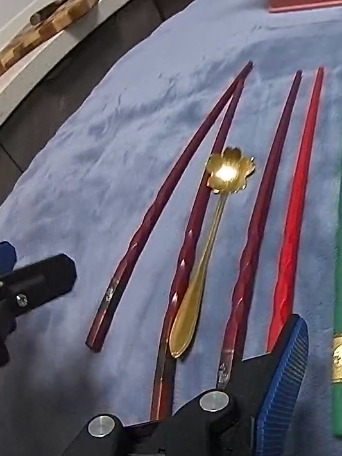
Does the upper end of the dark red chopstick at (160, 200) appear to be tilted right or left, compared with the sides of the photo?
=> right
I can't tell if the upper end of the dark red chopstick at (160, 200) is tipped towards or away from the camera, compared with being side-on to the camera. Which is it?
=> away
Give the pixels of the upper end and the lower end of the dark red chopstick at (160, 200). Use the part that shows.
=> (251, 62) and (90, 349)
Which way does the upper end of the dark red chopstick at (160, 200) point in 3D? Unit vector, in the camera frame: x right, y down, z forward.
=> (0.44, -0.81, 0.40)
